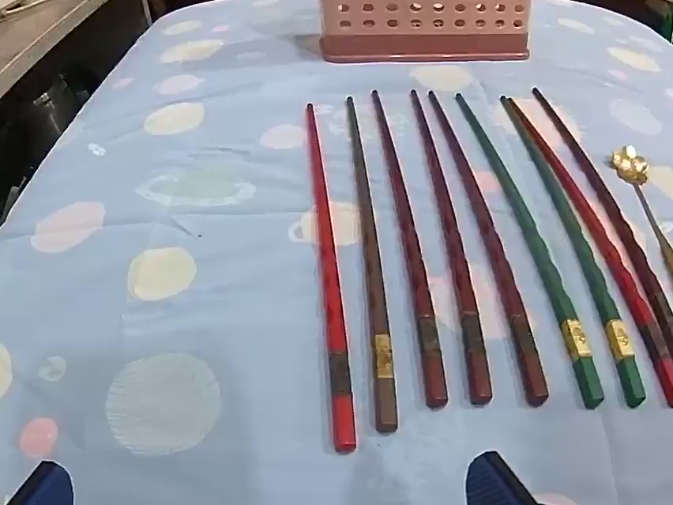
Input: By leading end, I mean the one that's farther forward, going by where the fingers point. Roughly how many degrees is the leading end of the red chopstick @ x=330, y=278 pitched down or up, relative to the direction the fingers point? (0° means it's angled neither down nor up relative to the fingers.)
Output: up by 38 degrees
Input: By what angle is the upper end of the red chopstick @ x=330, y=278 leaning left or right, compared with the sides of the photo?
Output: left by 6 degrees
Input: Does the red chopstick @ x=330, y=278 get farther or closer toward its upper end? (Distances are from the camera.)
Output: farther
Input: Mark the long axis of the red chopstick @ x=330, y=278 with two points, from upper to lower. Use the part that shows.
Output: x=308, y=104 and x=346, y=452
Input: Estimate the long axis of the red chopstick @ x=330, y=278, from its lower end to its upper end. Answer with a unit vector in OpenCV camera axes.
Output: x=-0.09, y=-0.71, z=0.70
